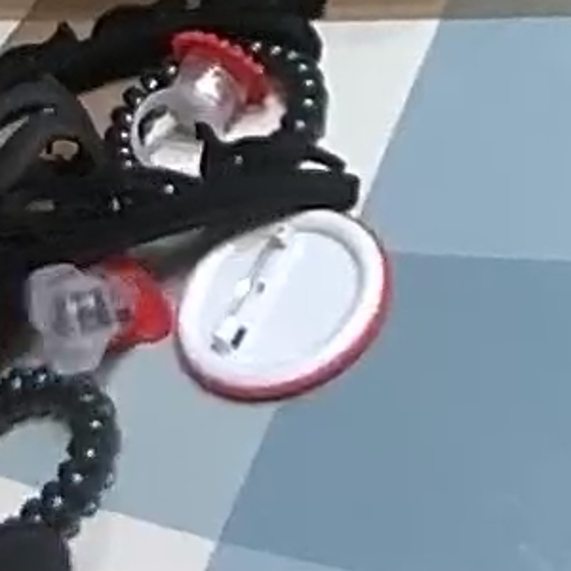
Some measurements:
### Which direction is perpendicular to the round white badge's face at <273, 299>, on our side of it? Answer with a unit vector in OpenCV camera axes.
[-0.35, -0.61, -0.71]

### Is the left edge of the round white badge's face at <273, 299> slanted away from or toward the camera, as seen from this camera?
Away

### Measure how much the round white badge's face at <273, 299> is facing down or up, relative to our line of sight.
40° up

